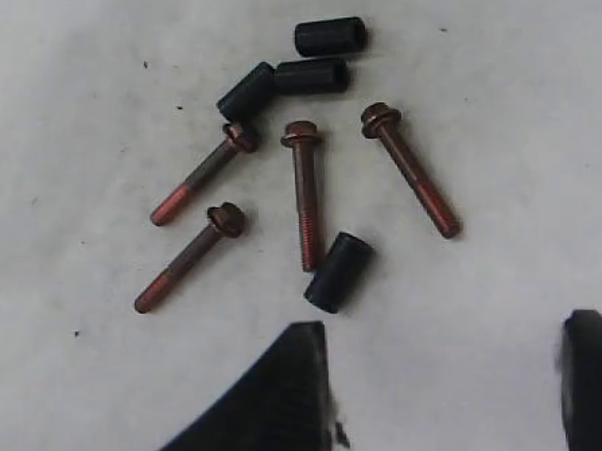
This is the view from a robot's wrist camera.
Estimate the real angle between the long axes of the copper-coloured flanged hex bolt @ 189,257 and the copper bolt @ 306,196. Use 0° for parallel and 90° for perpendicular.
60 deg
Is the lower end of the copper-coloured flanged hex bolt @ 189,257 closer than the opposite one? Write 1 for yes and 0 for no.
0
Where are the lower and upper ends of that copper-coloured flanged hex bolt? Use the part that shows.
137,311 and 237,207
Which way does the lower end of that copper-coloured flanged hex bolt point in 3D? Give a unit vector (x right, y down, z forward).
x=-0.64, y=0.65, z=0.41
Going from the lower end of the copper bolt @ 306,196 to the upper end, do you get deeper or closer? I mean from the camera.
deeper
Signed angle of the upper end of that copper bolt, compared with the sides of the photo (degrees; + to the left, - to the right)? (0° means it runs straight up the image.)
5
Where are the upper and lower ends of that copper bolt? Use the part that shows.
299,121 and 313,271
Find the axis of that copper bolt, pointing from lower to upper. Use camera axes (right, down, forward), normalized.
x=-0.09, y=-0.98, z=0.20
